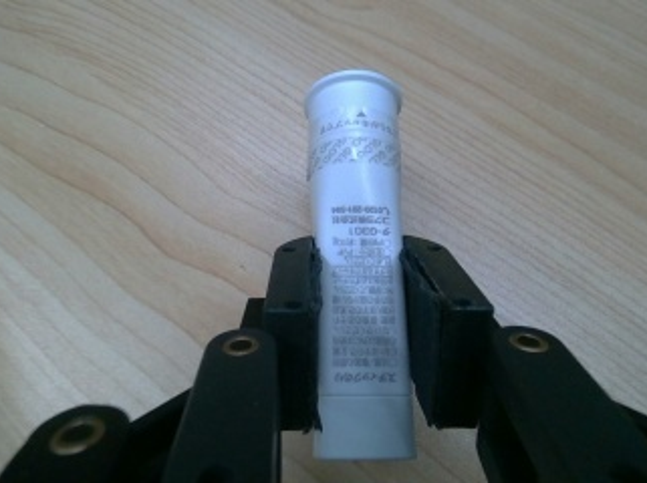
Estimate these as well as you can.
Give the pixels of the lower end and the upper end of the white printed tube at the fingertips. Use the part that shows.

(369, 458) and (354, 70)

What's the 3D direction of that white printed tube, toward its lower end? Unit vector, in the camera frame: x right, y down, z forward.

x=0.01, y=0.96, z=-0.27

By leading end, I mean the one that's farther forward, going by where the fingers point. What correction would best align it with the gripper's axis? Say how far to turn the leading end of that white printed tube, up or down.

Turn it down by 56 deg.

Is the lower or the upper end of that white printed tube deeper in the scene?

Upper.

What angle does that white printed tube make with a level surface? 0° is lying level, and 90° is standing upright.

8 deg.

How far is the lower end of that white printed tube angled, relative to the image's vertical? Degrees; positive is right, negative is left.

2

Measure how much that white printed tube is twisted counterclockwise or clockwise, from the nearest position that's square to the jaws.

Counterclockwise by 1 deg.

